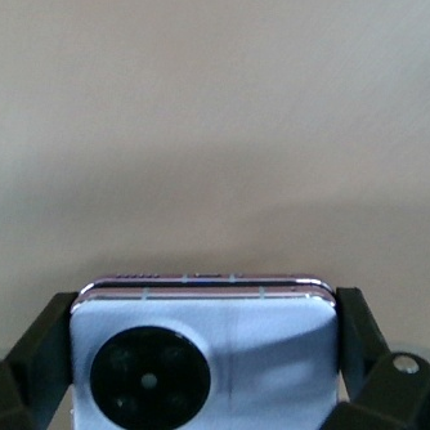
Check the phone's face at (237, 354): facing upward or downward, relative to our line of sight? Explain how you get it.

Normal (right, down, forward): x=-0.02, y=0.30, z=-0.95
Result: down

